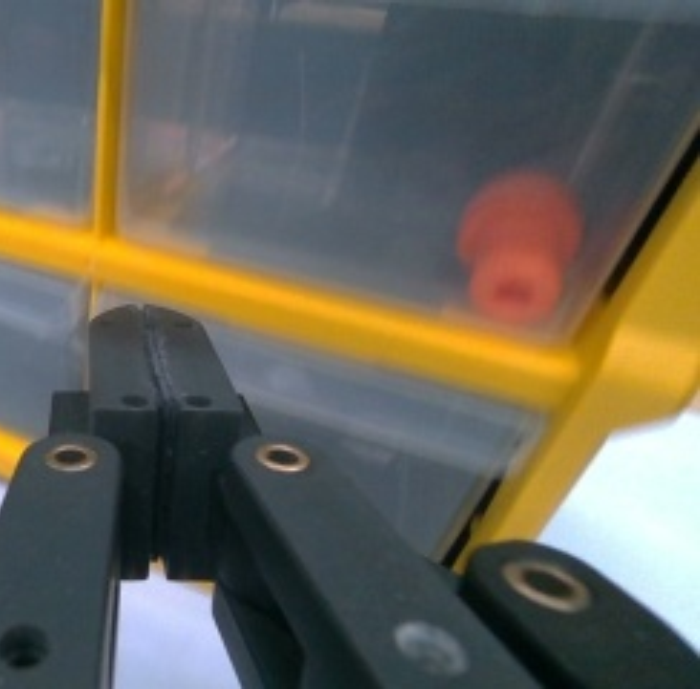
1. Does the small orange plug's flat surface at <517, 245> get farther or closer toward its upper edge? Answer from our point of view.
closer
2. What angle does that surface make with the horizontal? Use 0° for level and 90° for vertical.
87 degrees
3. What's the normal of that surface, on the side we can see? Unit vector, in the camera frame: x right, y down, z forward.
[-0.14, 0.46, -0.88]
